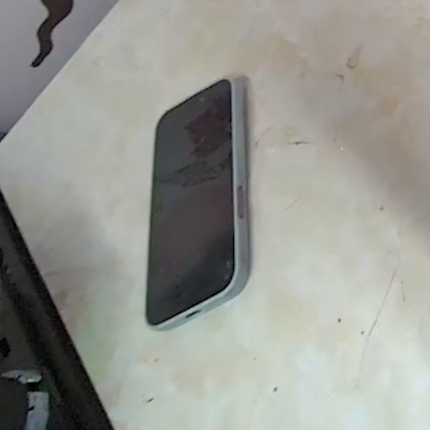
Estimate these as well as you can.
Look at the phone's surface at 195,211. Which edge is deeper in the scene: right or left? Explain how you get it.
Normal (right, down, forward): (-0.69, -0.29, -0.66)
Result: the left edge
